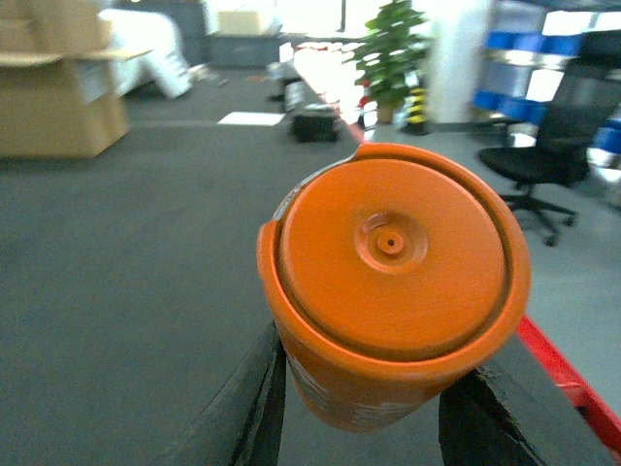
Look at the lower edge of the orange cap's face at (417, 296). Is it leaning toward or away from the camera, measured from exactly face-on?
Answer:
Toward the camera
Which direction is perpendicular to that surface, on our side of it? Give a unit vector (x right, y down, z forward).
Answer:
[-0.03, -0.36, -0.93]
